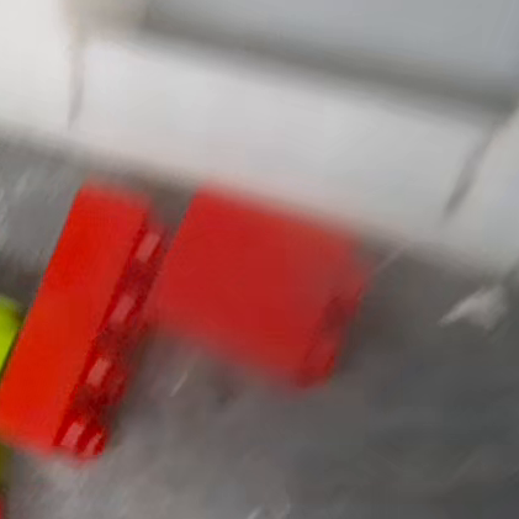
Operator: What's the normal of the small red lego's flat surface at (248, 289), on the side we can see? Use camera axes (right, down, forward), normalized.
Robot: (-0.06, -0.33, -0.94)
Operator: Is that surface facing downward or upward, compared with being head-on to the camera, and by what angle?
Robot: up by 17 degrees
